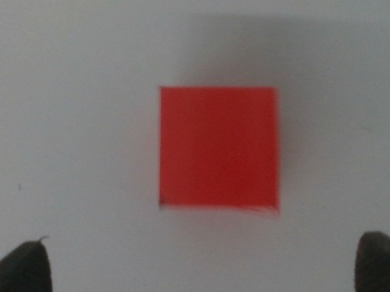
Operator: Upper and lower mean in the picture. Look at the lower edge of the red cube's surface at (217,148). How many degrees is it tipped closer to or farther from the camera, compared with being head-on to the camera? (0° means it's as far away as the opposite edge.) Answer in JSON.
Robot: {"direction": "closer", "degrees": 5}
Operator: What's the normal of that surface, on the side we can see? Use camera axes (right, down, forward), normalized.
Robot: x=-0.01, y=-0.09, z=-1.00
